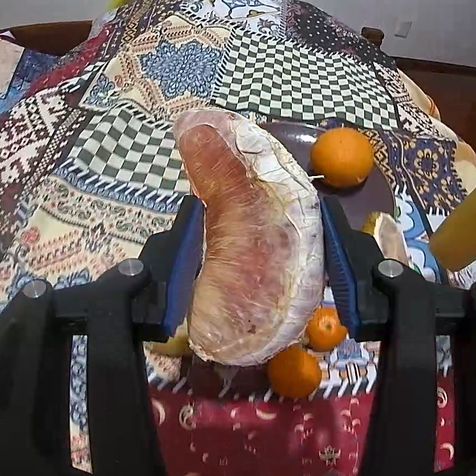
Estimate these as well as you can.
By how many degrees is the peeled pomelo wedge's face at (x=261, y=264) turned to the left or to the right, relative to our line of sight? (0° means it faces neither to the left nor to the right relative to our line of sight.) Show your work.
Normal (right, down, forward): [-0.44, -0.10, -0.89]
Result: Left by 22°.
